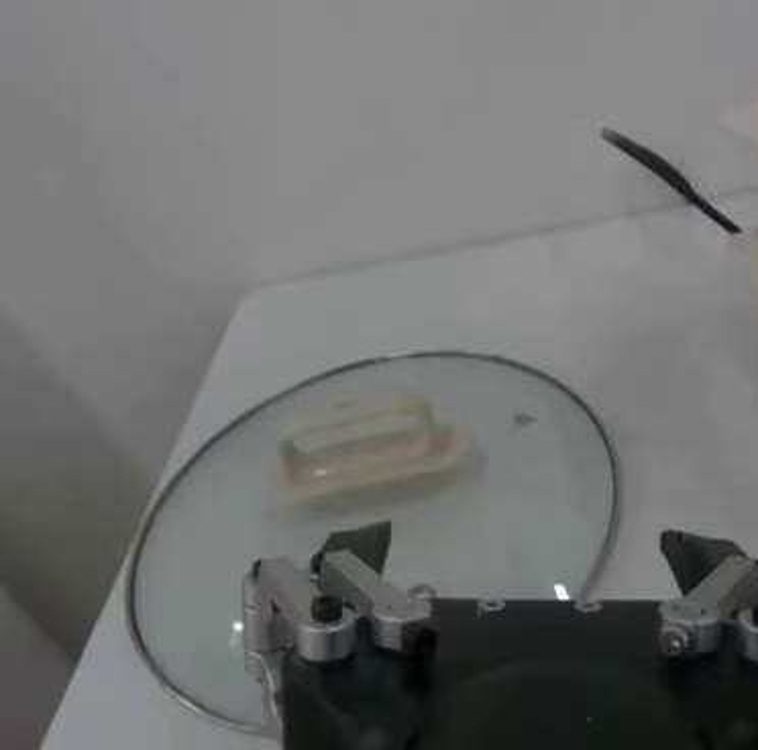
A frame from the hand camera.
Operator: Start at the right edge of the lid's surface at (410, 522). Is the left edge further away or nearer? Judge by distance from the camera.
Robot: further away
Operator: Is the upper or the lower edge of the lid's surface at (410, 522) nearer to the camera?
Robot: lower
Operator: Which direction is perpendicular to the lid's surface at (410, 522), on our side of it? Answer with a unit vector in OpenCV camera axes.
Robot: x=-0.23, y=-0.80, z=-0.56
